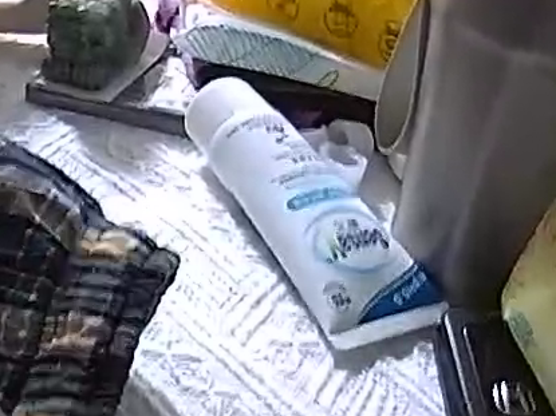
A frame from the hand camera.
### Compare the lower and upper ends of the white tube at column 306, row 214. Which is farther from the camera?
upper

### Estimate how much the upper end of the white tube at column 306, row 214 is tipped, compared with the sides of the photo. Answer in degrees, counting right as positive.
-39

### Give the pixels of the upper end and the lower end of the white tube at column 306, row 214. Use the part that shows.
column 198, row 90 and column 405, row 345

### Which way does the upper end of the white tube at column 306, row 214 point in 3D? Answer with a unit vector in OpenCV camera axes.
x=-0.55, y=-0.68, z=0.49

